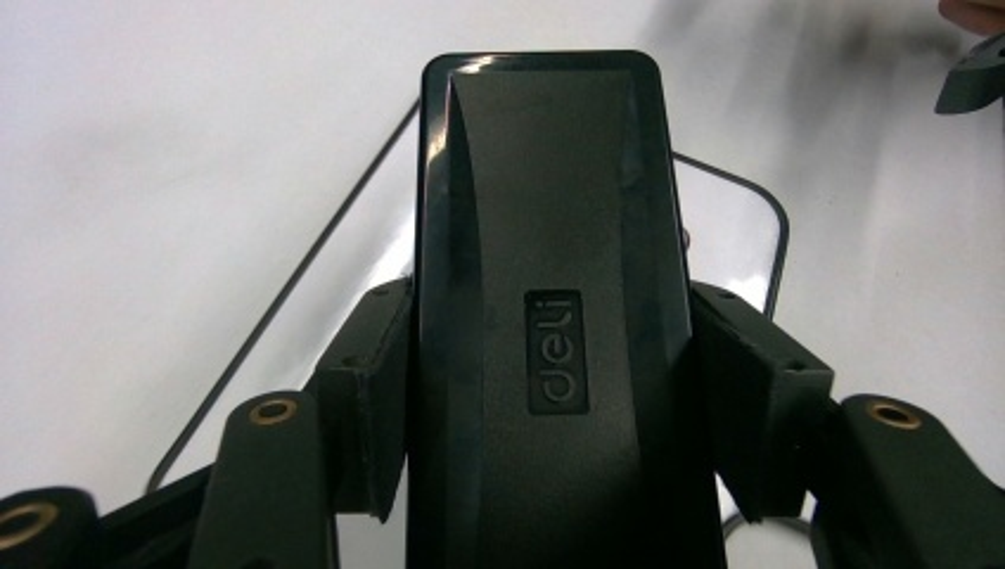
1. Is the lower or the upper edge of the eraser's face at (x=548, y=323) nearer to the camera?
Lower.
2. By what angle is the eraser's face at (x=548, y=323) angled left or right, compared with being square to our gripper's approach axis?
Right by 2 degrees.
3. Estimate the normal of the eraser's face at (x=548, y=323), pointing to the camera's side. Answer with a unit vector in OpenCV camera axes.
[0.03, -0.29, -0.96]
